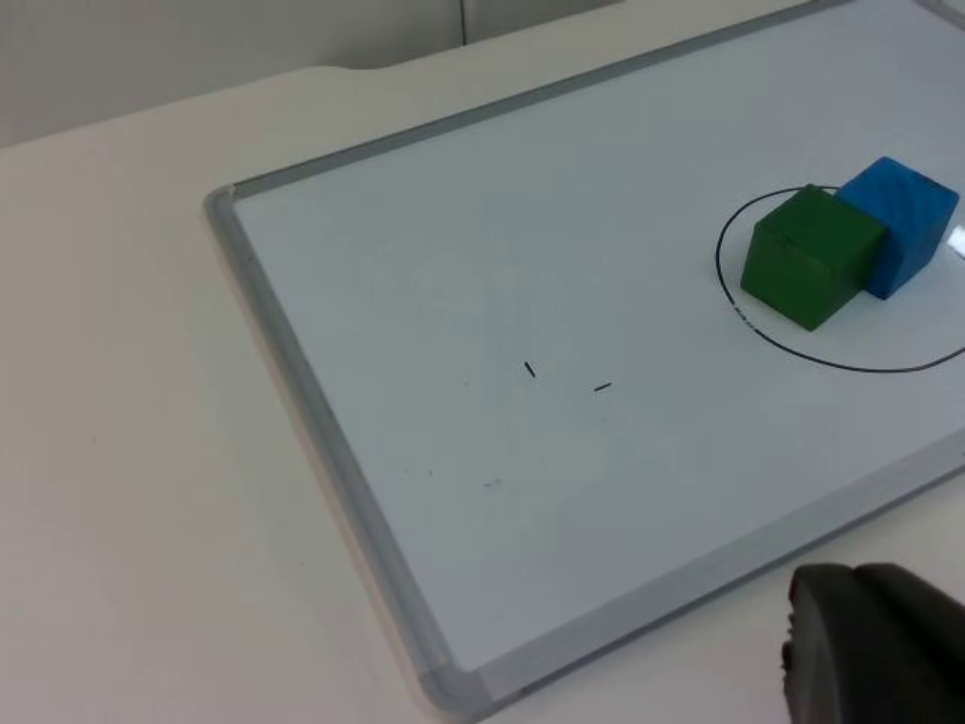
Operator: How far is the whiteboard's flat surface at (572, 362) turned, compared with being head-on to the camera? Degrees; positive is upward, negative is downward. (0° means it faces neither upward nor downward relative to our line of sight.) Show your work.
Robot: Normal (right, down, forward): [-0.05, -0.67, -0.74]
Result: 42
